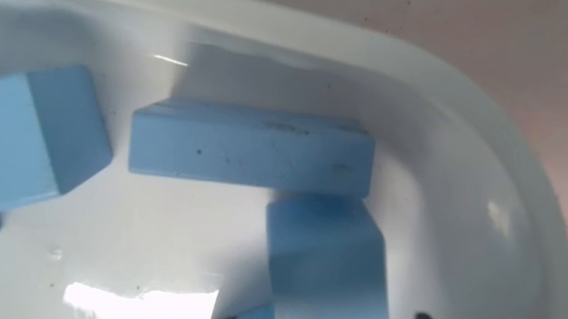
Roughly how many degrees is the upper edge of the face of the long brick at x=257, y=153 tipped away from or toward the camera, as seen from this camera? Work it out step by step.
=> Normal (right, down, forward): [-0.02, 0.22, -0.97]
Result: 12 degrees toward the camera
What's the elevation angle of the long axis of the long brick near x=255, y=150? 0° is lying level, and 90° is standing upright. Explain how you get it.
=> Ends: right x=372, y=170; left x=130, y=128
Axis, left to right (right, down, forward): [0.99, 0.16, -0.01]
Up: [-0.01, 0.25, -0.97]
Result: 2 degrees
